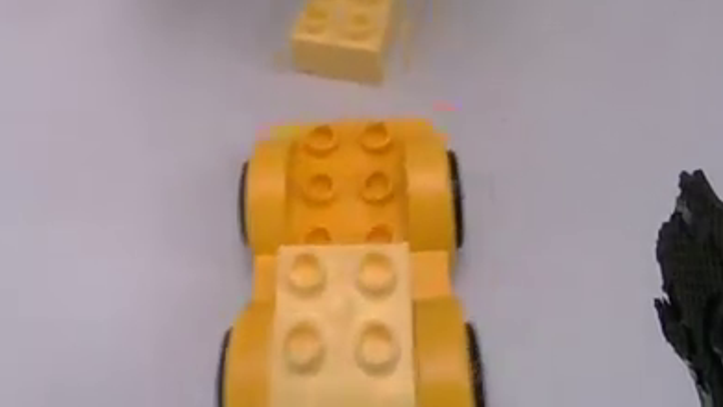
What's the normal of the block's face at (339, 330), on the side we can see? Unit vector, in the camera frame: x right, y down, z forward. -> (-0.07, -0.47, -0.88)
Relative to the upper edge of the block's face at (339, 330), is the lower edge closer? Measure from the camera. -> Yes.
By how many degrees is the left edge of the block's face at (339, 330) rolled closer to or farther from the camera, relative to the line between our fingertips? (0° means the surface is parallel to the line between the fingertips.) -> Farther from the camera by 7°.
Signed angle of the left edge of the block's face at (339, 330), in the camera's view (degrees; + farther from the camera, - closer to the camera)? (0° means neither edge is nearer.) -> 6
